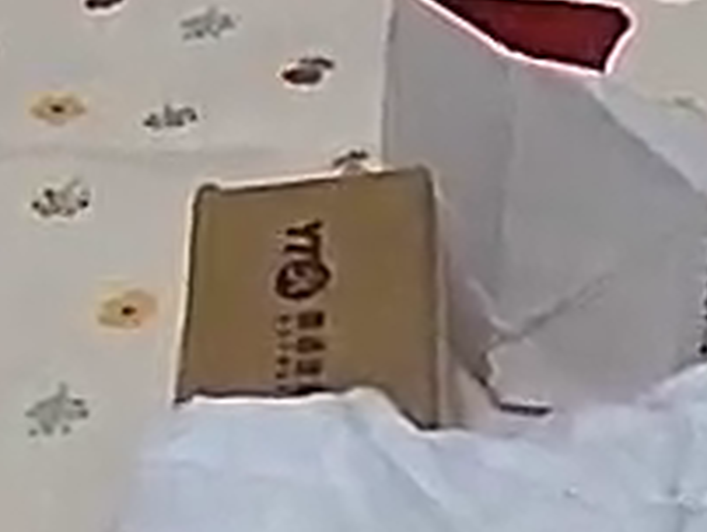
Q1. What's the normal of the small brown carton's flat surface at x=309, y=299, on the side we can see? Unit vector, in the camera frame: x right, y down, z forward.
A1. x=-0.12, y=-0.75, z=-0.65

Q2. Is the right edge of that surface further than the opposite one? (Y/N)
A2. N

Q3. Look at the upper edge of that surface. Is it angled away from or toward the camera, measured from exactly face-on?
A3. Away from the camera

